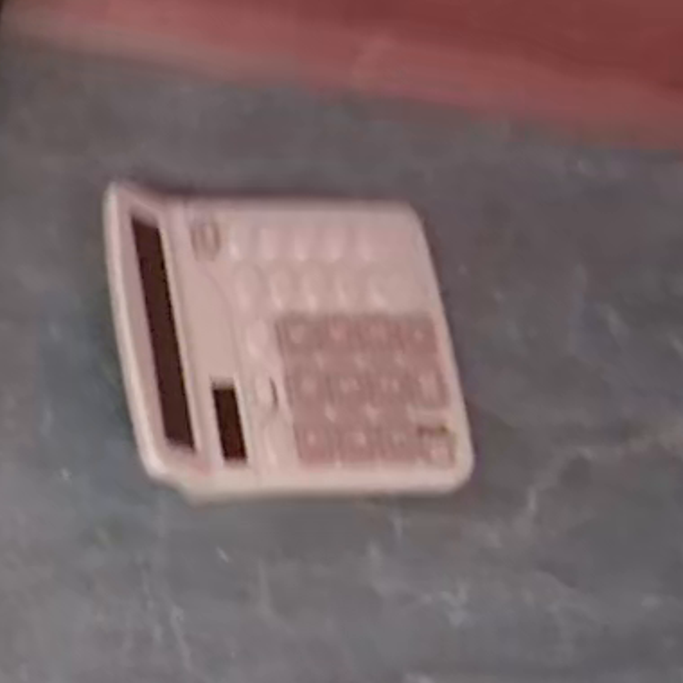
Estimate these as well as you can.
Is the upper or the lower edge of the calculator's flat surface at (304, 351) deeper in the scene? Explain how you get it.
Normal (right, down, forward): x=0.53, y=-0.47, z=-0.71
Result: Upper
